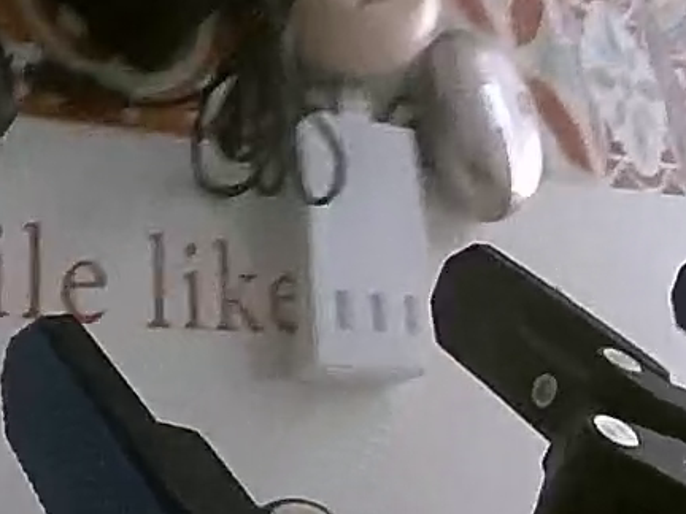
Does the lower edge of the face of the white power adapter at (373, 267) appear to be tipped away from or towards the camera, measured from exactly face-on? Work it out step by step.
Normal (right, down, forward): (0.62, -0.27, -0.74)
Result: Towards the camera.
